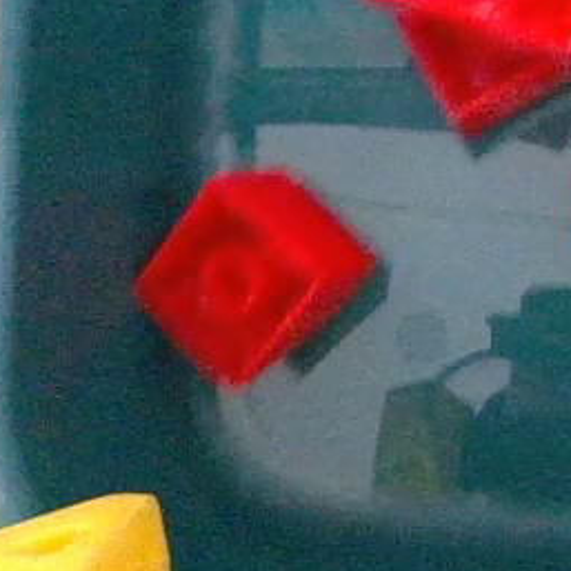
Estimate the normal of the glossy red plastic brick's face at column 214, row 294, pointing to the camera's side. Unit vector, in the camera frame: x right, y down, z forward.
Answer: [-0.24, -0.02, -0.97]
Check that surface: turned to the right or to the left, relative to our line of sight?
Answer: To the left
